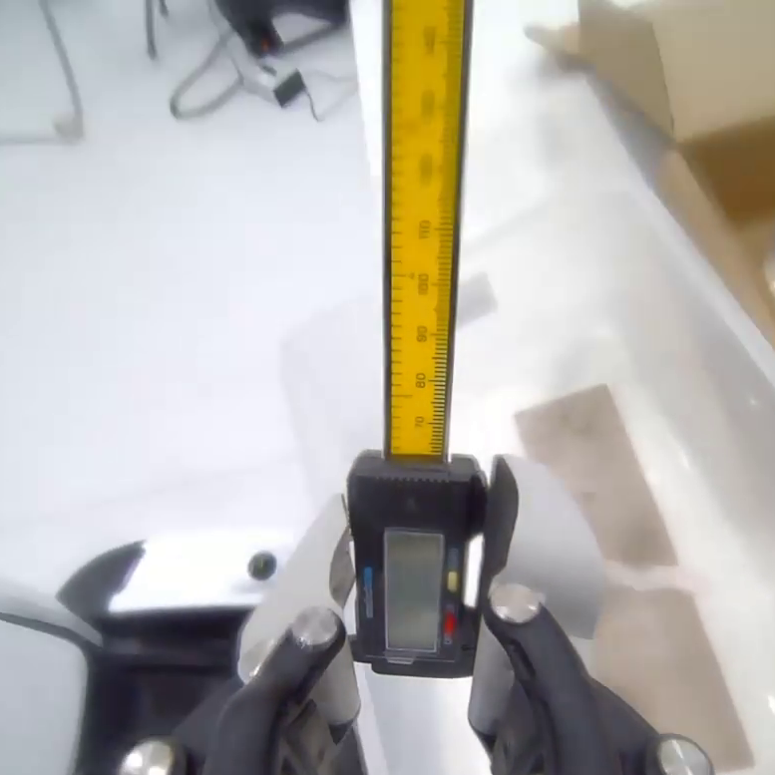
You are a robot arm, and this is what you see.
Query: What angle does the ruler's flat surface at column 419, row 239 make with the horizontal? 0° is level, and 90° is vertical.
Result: 48 deg
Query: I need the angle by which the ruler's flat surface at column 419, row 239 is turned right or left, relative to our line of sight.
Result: 5 deg left
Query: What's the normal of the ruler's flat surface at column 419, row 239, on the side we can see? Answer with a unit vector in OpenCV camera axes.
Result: (-0.15, 0.24, -0.96)
